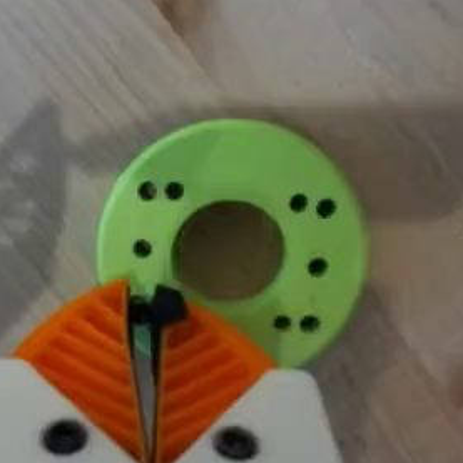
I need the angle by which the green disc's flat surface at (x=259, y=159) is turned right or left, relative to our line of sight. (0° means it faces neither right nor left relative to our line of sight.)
Right by 8°.
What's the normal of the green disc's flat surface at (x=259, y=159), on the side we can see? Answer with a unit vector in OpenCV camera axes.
(0.09, 0.16, -0.98)
